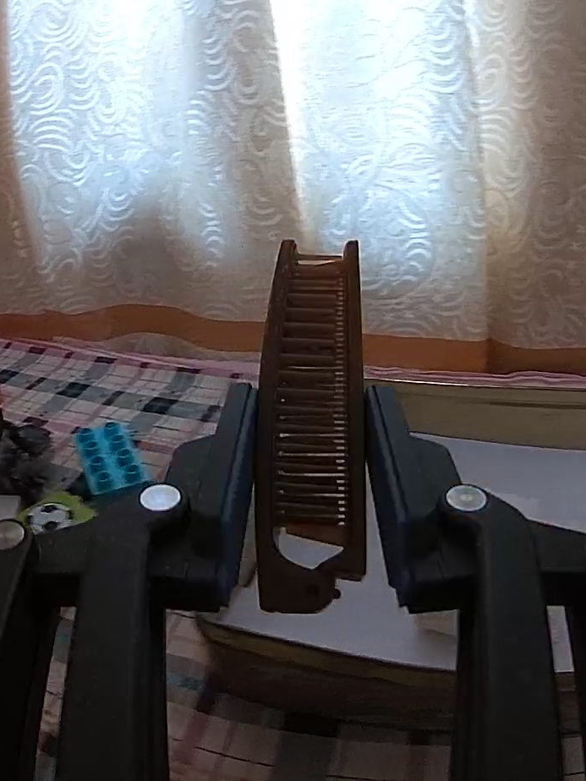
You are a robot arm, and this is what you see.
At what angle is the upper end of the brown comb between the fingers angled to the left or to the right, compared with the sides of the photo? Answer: 1 degree to the right.
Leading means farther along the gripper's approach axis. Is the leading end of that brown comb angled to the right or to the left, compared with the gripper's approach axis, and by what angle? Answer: 1 degree to the right.
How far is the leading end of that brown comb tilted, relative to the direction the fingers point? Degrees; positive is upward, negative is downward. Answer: 36
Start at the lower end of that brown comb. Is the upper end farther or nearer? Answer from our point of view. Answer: Farther.
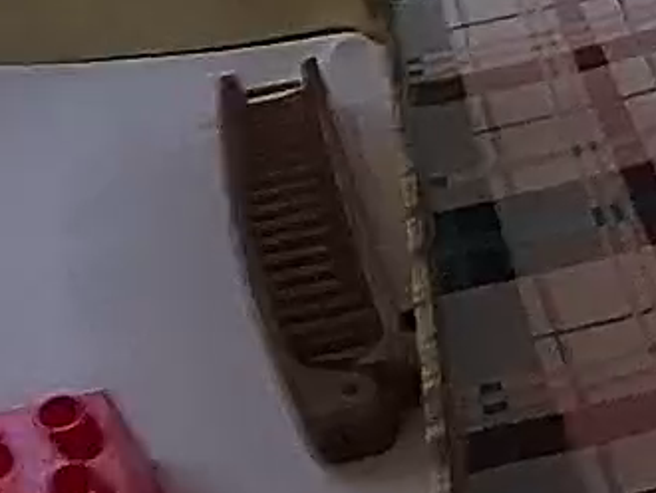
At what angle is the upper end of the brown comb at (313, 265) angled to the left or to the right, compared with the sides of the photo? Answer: 16 degrees to the left.
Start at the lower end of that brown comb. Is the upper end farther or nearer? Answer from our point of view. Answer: Farther.
